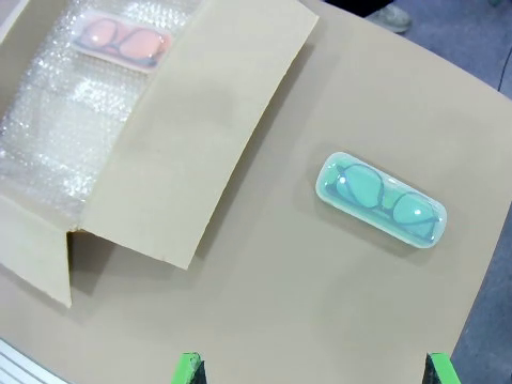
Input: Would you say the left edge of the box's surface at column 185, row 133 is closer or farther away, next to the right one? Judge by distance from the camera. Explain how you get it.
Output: Normal (right, down, forward): x=0.39, y=0.09, z=-0.91
Result: closer
